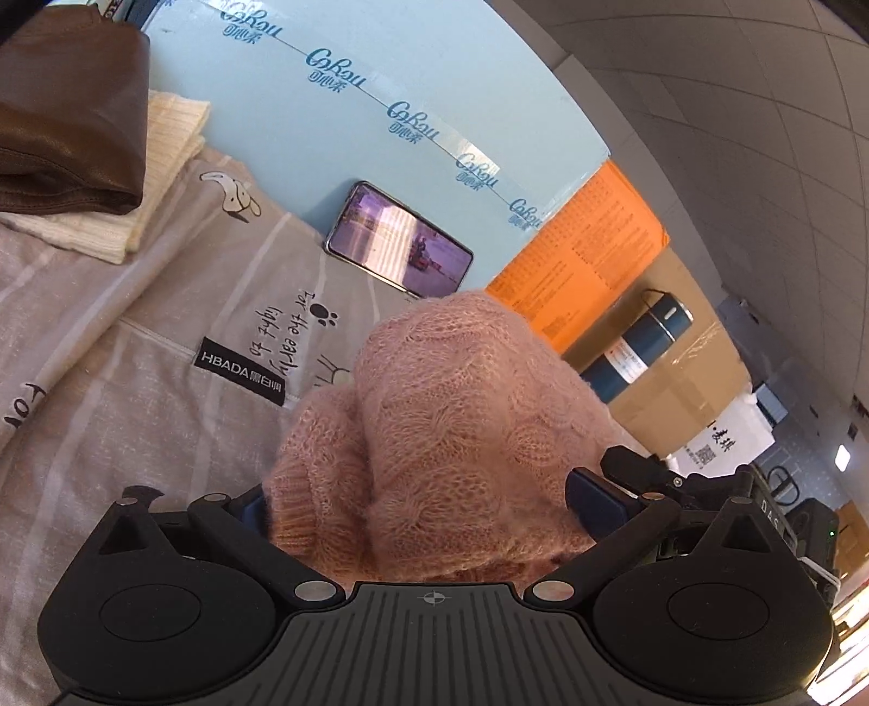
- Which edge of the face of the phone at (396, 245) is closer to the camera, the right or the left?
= the left edge
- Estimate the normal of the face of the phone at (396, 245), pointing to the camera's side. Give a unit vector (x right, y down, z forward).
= [0.57, 0.31, -0.76]
